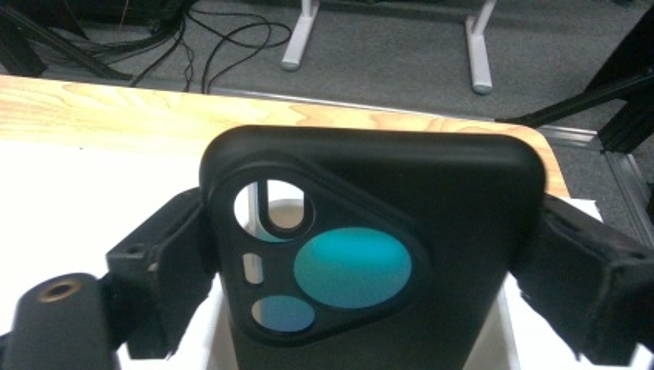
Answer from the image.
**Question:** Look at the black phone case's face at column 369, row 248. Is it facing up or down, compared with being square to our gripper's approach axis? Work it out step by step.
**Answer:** Normal (right, down, forward): x=-0.02, y=0.45, z=-0.89
Fingers: x=-0.01, y=-0.30, z=0.95
Result: down

